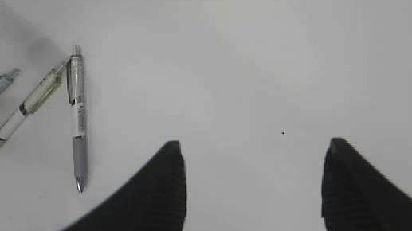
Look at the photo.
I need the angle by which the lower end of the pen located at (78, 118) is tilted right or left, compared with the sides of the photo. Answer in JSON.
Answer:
{"direction": "right", "degrees": 4}
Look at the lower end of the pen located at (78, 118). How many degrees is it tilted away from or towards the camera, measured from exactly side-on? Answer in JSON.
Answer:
{"direction": "none", "degrees": 0}
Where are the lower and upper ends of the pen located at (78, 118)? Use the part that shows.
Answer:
(83, 192) and (72, 45)
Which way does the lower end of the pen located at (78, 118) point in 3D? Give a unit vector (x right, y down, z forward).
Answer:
(0.11, 0.99, 0.03)
